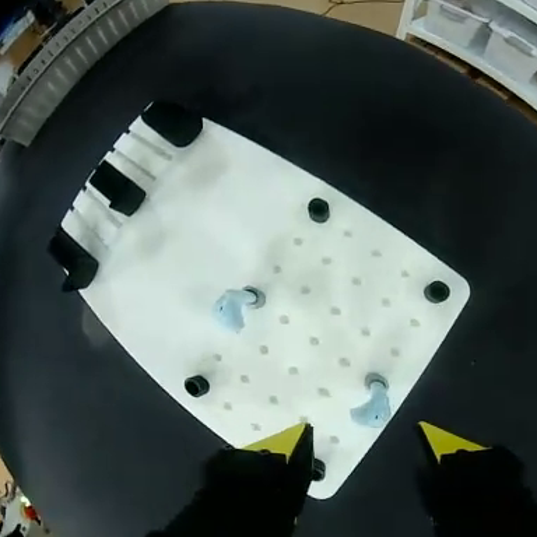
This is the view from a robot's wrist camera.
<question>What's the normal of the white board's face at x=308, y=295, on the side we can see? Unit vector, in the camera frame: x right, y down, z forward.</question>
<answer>x=-0.21, y=-0.22, z=-0.95</answer>
